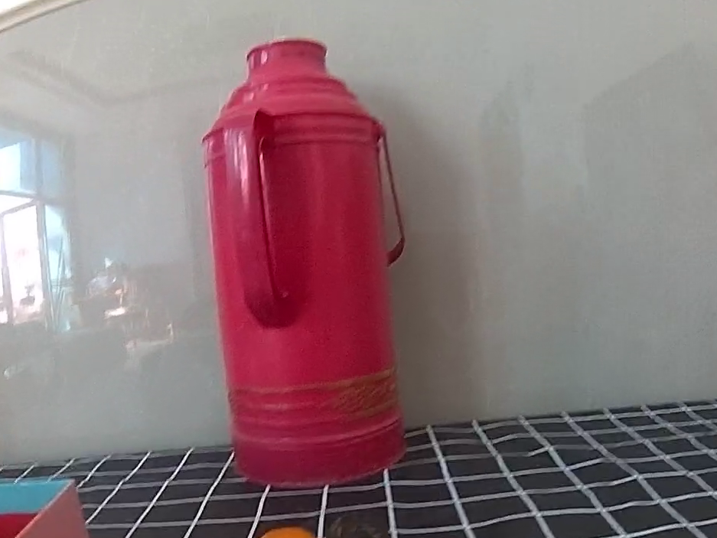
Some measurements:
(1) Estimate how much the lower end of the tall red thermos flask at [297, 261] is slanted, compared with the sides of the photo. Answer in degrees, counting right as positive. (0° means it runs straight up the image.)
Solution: 5
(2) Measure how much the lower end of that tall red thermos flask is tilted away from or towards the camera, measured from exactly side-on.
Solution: away by 3 deg
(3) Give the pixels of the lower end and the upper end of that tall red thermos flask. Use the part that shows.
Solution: [322, 484] and [281, 40]
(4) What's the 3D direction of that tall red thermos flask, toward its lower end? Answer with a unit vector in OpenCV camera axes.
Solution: (0.08, 0.99, 0.06)
